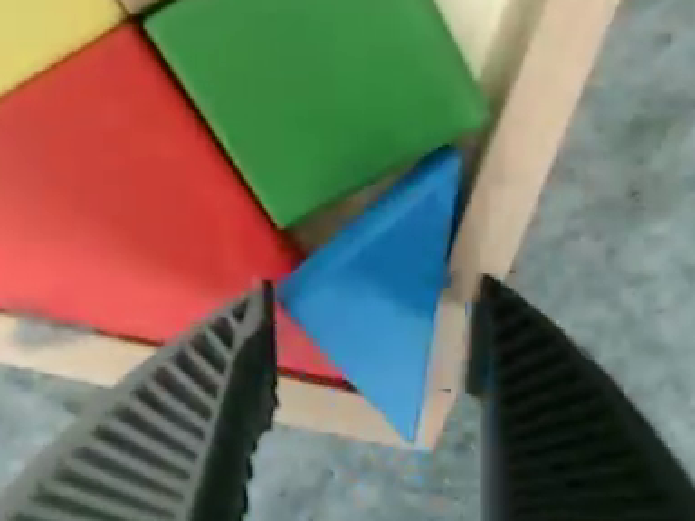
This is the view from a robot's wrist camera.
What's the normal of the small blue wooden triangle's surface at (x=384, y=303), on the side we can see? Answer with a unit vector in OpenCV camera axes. [0.21, 0.49, -0.84]
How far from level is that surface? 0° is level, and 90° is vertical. 14°
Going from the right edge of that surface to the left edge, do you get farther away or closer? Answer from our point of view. Closer
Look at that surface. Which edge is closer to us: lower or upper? Upper
